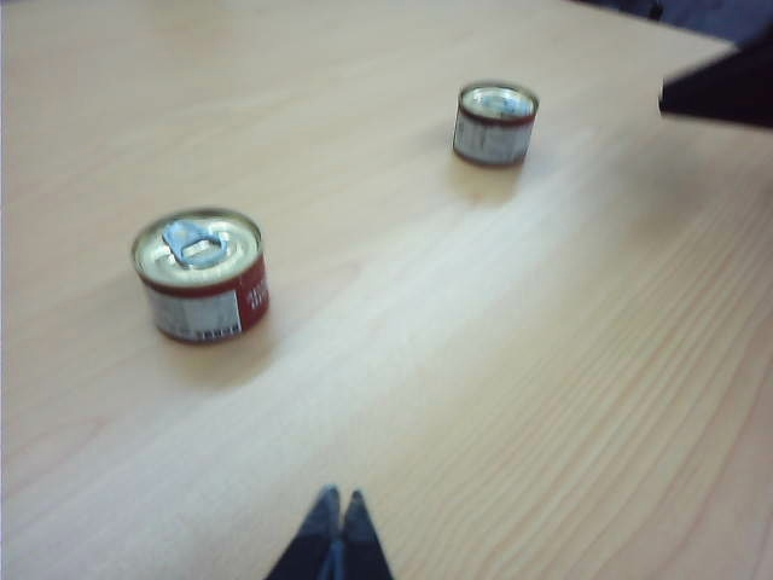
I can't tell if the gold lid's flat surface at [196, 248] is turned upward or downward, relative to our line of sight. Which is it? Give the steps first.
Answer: Normal (right, down, forward): x=0.10, y=-0.68, z=-0.73
Result: up
